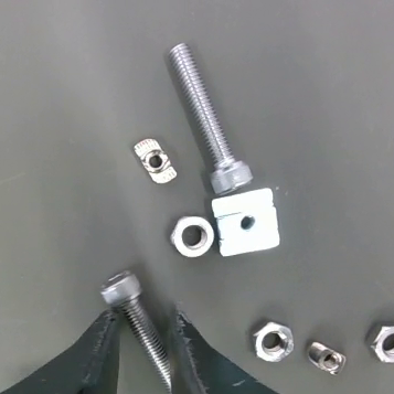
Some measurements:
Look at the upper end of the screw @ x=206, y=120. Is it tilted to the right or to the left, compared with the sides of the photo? To the left
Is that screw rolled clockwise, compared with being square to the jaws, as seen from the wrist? No
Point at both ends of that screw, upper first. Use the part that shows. x=174, y=47 and x=236, y=188
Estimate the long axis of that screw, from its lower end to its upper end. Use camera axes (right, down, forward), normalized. (-0.41, -0.91, 0.04)
